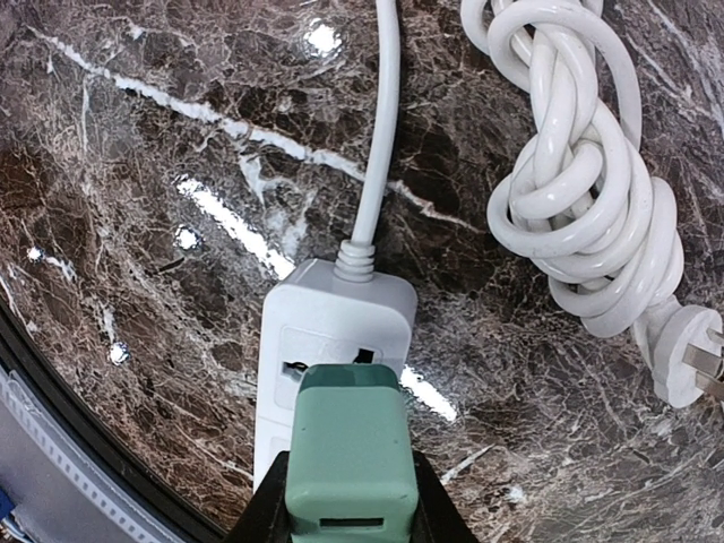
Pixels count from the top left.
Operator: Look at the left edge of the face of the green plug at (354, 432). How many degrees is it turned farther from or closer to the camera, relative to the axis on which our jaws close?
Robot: Closer by 2°.
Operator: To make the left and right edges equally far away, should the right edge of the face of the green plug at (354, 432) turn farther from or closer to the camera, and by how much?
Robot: Turn it closer to the camera by 3°.
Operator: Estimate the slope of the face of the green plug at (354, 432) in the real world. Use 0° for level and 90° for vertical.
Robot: 83°.
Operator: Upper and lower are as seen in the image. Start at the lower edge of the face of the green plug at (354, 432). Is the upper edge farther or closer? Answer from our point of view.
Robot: Farther.
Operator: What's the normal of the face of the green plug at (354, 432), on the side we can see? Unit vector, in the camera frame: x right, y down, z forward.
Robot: x=0.04, y=-0.92, z=-0.39
